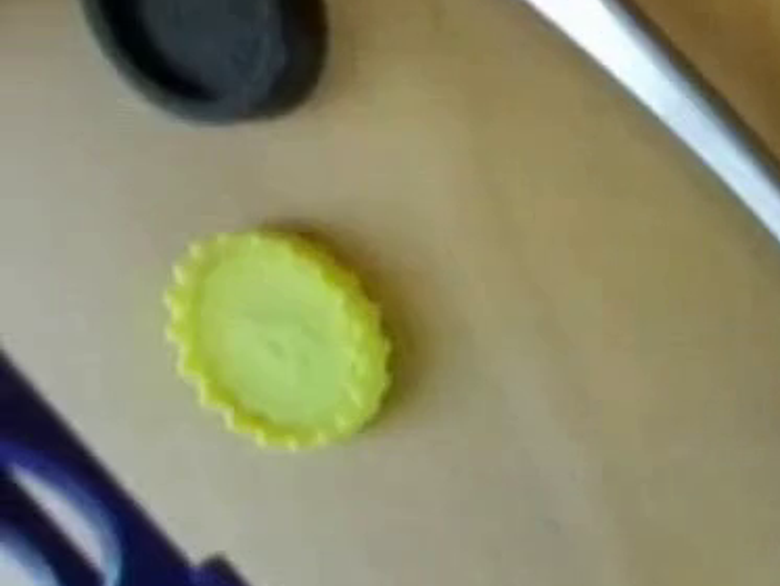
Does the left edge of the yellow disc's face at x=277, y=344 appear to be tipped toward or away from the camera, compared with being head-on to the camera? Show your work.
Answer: Normal (right, down, forward): x=-0.67, y=0.22, z=-0.70
Result: away from the camera
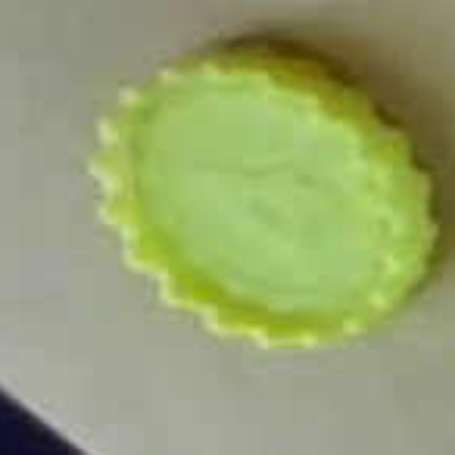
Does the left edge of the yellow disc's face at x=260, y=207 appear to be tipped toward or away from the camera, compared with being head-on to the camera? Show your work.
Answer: Normal (right, down, forward): x=-0.61, y=0.44, z=-0.65
Result: away from the camera
